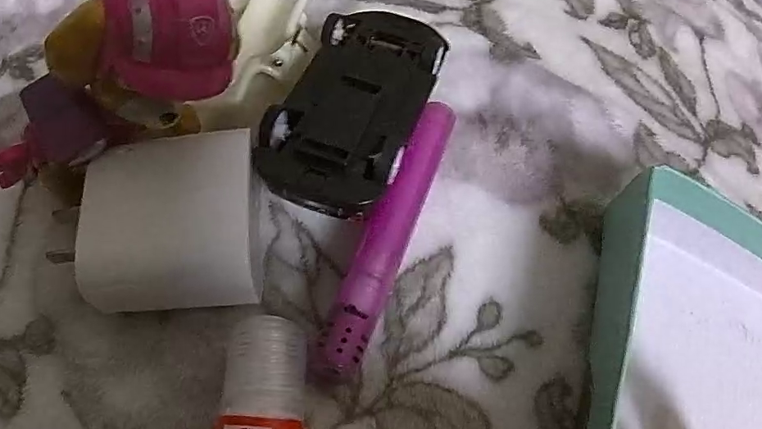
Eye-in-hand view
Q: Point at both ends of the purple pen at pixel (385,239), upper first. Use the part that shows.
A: (445,104) and (324,375)
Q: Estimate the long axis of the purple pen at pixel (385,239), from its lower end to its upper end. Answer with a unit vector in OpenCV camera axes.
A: x=0.38, y=-0.82, z=0.42
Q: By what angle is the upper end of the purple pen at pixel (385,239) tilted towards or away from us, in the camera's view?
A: 25 degrees away
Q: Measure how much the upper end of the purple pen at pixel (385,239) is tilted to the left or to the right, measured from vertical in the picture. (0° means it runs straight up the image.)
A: 24 degrees right
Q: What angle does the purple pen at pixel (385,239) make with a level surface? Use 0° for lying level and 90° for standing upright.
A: 2 degrees
